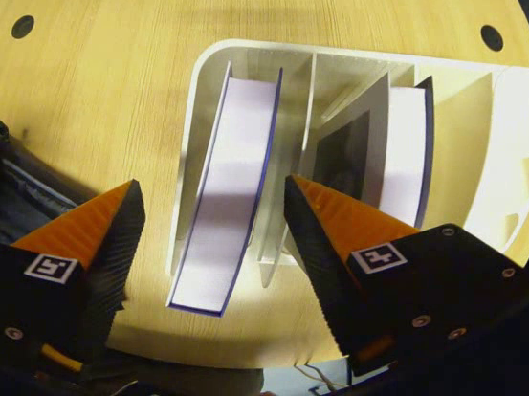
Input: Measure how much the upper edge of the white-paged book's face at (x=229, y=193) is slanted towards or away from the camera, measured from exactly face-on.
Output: away by 1 deg
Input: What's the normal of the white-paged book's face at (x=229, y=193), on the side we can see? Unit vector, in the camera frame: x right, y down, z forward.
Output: (0.10, 0.00, -1.00)
